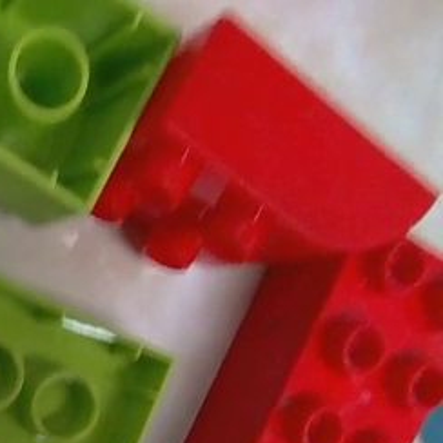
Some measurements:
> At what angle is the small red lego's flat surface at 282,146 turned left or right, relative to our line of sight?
Right by 41°.
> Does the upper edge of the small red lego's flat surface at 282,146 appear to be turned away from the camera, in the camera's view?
Yes.
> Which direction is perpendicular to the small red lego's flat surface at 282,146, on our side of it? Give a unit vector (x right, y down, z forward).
x=0.60, y=-0.10, z=-0.80
